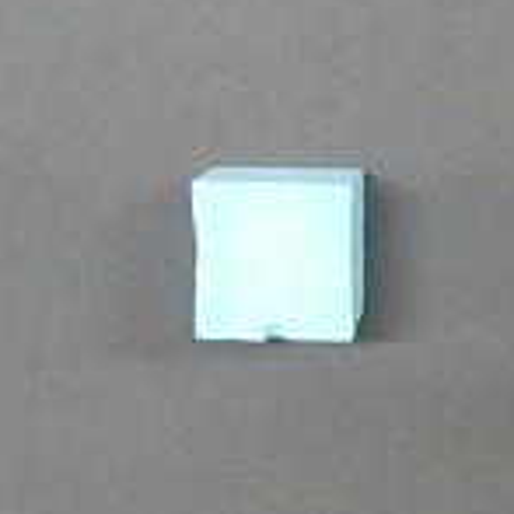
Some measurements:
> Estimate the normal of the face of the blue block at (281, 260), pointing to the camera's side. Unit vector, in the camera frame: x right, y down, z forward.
[-0.10, 0.18, -0.98]
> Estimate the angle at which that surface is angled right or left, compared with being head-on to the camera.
Left by 5°
